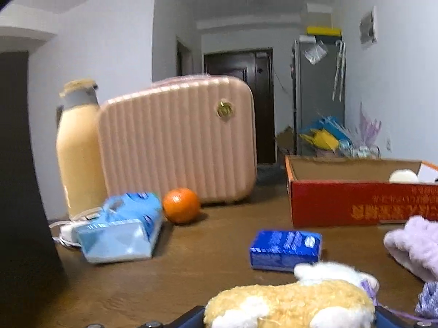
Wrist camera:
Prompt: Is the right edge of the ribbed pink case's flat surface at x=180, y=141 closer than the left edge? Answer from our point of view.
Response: Yes.

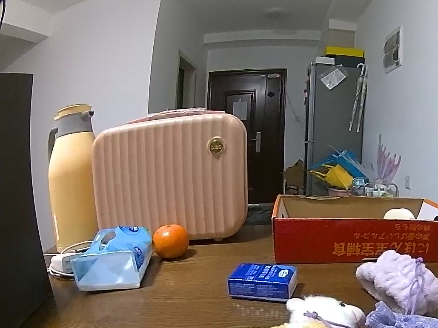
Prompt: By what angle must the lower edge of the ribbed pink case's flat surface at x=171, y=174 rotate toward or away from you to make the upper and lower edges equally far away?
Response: Turn it 5 degrees toward me.

